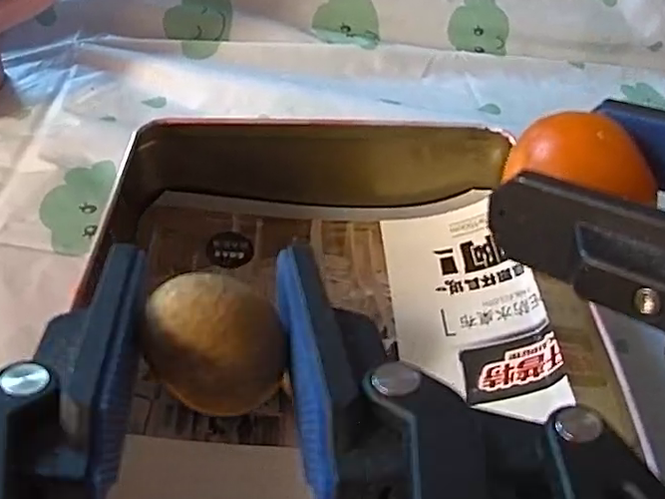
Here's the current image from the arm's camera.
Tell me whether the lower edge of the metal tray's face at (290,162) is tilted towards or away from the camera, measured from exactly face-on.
Away
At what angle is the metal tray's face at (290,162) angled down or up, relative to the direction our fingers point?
Down by 16°
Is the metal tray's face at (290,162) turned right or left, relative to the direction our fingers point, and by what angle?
Left by 6°
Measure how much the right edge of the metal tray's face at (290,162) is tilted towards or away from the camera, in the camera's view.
Away by 1°
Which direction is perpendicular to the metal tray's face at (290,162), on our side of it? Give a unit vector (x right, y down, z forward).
(0.06, 0.70, -0.71)
